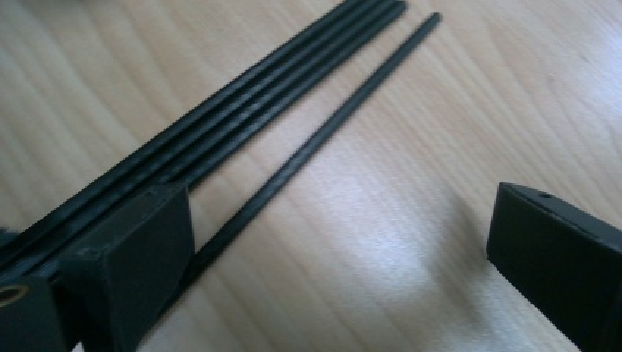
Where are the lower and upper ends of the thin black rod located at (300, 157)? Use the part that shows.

(166, 298) and (438, 14)

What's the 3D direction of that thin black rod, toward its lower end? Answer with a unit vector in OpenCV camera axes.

[-0.66, 0.71, -0.24]

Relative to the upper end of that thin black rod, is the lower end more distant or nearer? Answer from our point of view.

nearer

